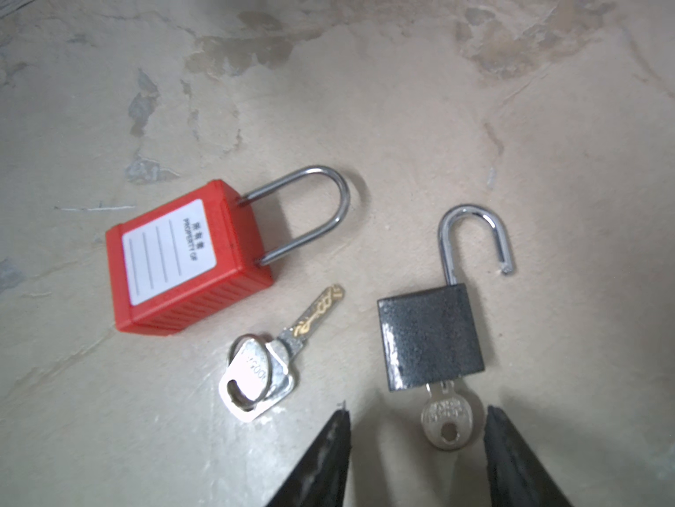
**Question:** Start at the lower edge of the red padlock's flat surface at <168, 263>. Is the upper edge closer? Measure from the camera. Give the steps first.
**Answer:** Normal (right, down, forward): x=-0.32, y=-0.32, z=-0.89
Result: Nope

